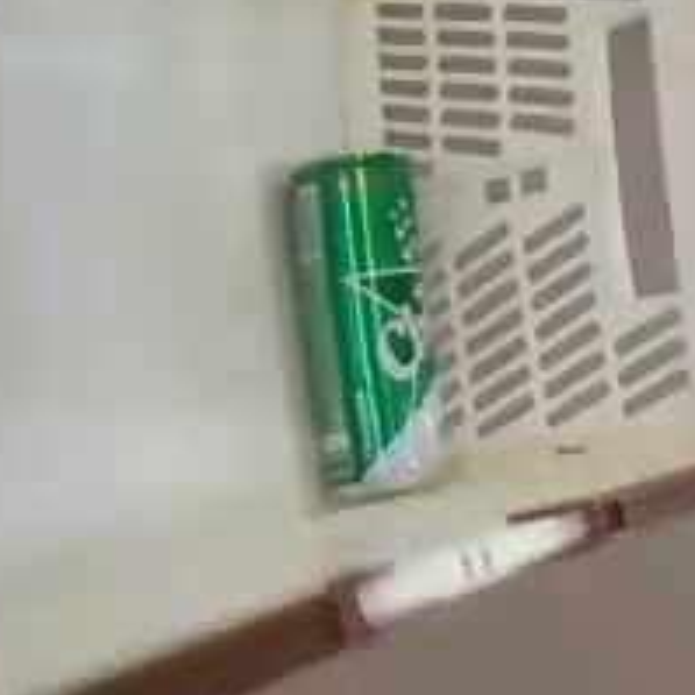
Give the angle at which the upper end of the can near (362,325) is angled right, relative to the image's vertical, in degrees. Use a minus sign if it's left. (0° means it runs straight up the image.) -8
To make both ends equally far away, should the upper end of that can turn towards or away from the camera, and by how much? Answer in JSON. {"turn": "towards", "degrees": 5}
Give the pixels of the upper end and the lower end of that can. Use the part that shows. (342,157) and (390,491)
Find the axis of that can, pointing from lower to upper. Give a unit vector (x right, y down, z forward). [-0.17, -0.98, 0.07]
